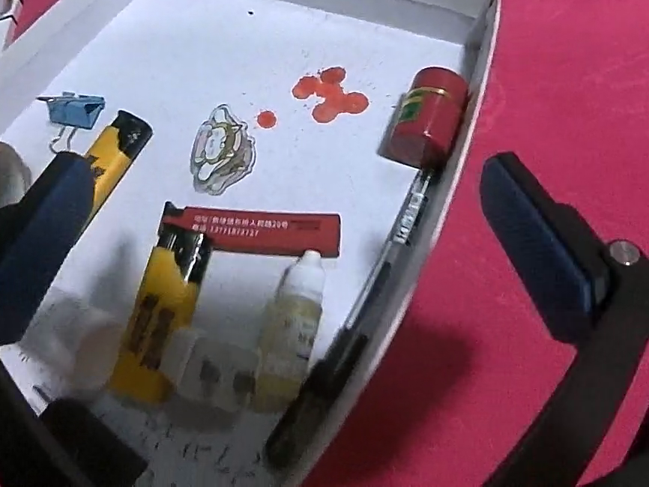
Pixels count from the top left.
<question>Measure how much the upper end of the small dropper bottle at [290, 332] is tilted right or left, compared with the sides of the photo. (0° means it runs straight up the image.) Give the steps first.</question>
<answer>Ends: upper [309, 249]; lower [269, 413]
Result: right by 14°</answer>
